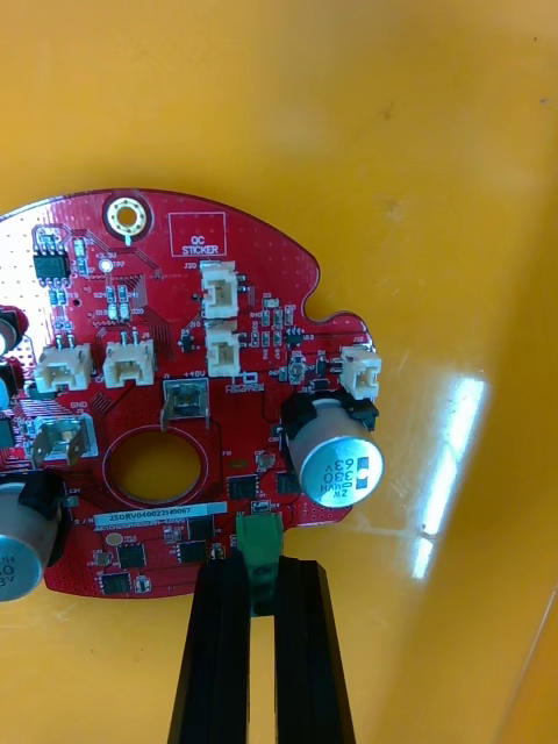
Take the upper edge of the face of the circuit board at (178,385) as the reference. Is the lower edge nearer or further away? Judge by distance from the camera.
further away
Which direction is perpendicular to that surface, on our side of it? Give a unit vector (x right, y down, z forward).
(0.20, 0.32, -0.93)
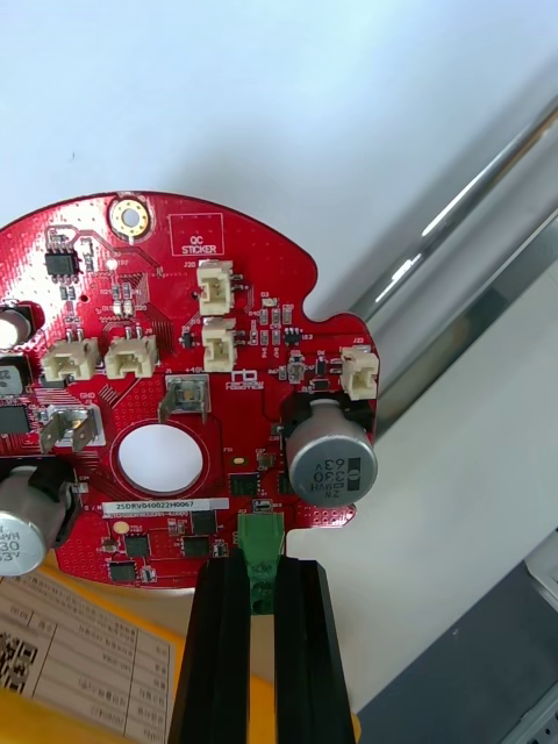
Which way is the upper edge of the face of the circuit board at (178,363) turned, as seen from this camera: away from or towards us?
towards us
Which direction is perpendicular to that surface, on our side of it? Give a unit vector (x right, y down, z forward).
(0.08, 0.41, -0.91)
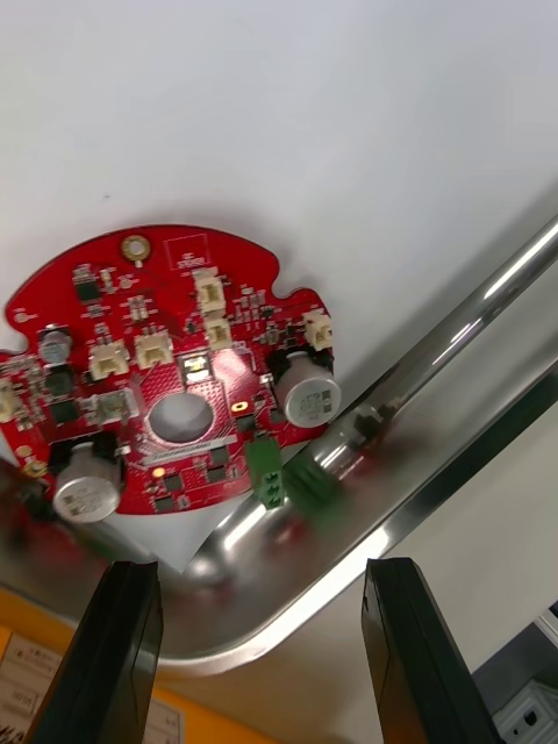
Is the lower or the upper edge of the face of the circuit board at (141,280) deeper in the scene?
the lower edge
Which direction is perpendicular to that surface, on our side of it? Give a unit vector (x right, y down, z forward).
(0.27, 0.50, -0.82)
